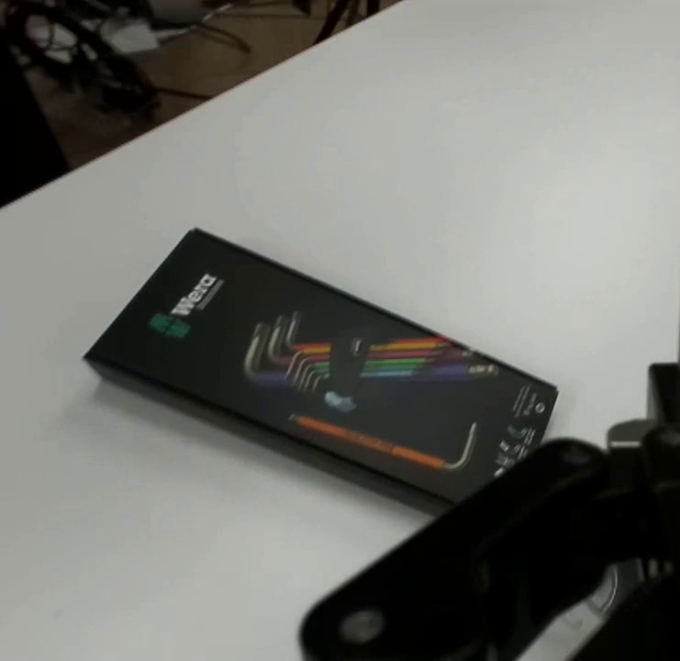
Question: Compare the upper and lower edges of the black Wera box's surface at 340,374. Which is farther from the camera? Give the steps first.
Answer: Normal (right, down, forward): x=0.00, y=-0.46, z=-0.89
Result: The upper edge

